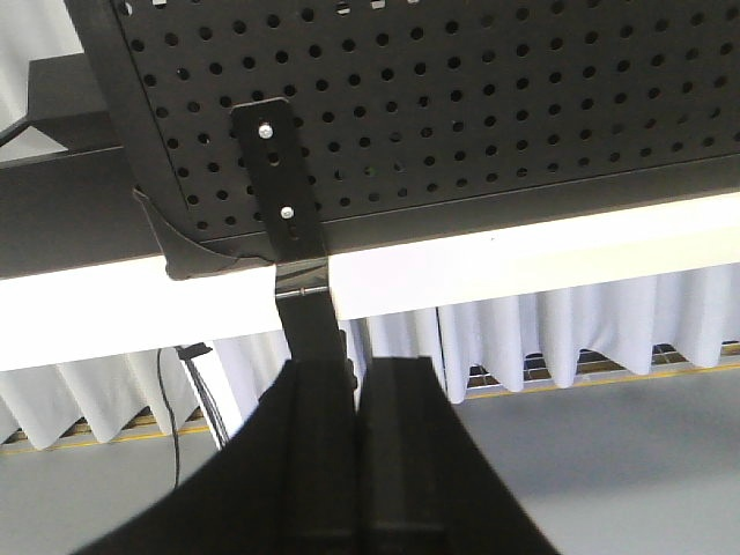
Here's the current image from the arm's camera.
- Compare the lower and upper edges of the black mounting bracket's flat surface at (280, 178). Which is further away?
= lower
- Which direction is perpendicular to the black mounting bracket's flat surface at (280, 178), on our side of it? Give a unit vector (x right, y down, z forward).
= x=0.07, y=0.57, z=-0.82
